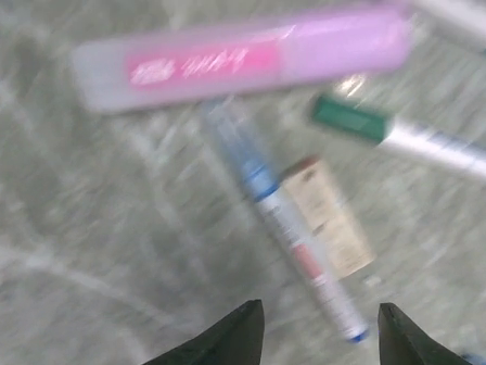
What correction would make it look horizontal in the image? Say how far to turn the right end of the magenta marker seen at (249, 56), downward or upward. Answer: Turn it down by 9°
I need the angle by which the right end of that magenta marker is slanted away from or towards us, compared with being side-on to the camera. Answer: Towards by 3°
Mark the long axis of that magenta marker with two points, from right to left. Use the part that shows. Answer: (409, 33) and (77, 83)
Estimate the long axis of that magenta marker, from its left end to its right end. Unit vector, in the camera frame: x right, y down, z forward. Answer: (0.98, -0.18, -0.11)
